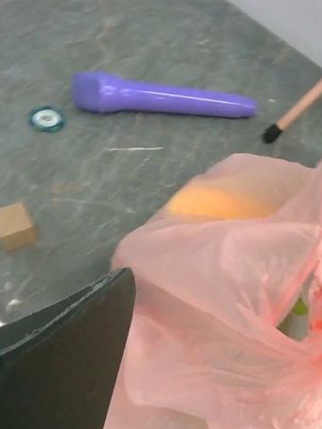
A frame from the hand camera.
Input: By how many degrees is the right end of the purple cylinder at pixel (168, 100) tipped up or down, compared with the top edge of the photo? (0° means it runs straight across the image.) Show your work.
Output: Ends: right (256, 108); left (71, 90)
Result: Down by 6 deg.
